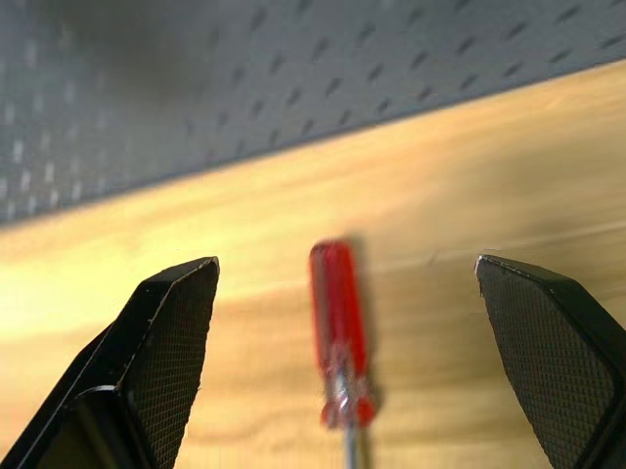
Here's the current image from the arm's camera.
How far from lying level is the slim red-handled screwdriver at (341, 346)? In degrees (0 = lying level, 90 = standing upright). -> 7°
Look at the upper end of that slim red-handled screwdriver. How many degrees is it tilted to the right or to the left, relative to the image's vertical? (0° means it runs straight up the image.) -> left by 6°
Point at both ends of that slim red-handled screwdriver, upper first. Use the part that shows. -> (330, 240) and (354, 468)
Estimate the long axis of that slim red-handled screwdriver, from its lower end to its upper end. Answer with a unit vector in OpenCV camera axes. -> [-0.09, -0.91, 0.39]
